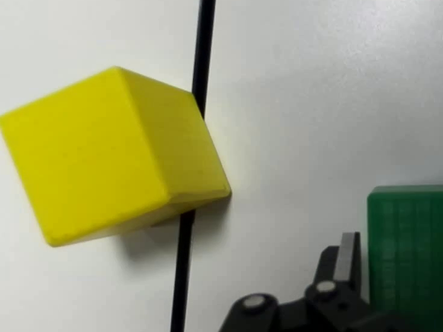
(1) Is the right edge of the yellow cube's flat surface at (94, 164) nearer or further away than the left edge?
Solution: Nearer
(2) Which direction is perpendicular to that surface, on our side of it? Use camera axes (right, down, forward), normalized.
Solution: x=-0.40, y=-0.02, z=-0.92
